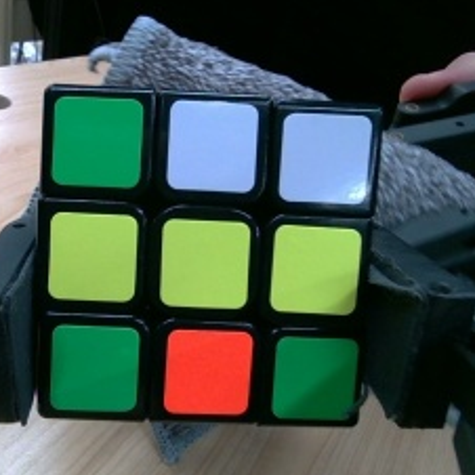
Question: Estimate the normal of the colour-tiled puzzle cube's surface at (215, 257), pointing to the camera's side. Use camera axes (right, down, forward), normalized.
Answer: [0.14, 0.08, -0.99]

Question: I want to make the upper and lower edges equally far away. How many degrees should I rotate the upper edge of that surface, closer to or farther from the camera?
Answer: Turn it farther from the camera by 7°

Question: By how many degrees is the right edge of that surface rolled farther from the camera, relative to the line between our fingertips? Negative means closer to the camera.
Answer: -4

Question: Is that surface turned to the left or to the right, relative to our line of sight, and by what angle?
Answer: Right by 5°

